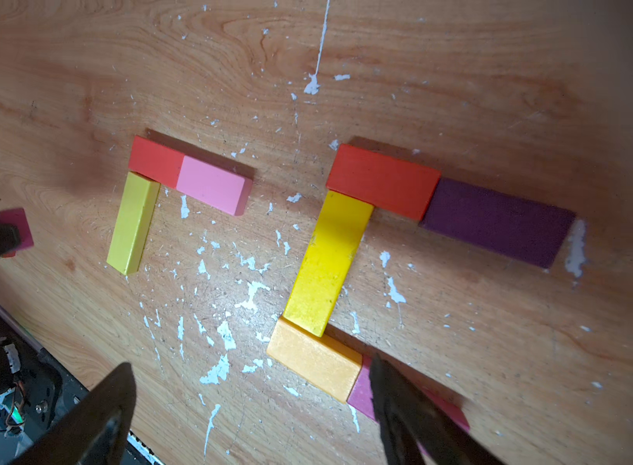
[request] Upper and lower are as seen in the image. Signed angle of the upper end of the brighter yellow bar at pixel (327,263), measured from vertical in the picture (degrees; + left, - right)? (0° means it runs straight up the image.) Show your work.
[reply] Ends: upper (350,197); lower (303,329)
Result: -19
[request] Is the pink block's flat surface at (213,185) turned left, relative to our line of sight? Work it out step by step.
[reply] Normal (right, down, forward): x=-0.18, y=0.07, z=-0.98
Result: yes
